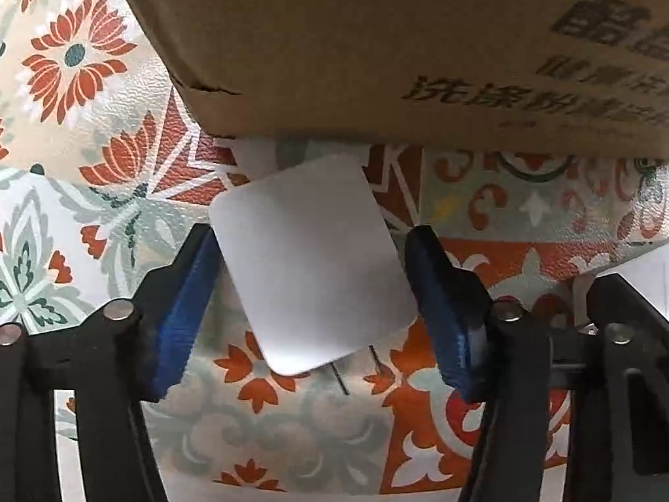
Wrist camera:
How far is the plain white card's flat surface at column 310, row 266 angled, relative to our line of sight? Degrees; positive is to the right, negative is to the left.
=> 3
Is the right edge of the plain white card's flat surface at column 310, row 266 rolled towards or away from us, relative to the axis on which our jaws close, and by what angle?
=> Away by 3 deg.
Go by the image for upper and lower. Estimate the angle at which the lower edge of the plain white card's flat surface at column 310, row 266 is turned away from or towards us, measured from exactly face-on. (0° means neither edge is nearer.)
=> Away by 2 deg.
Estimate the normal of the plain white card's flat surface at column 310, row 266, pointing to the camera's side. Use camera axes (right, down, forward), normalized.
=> [0.12, 0.00, -0.99]
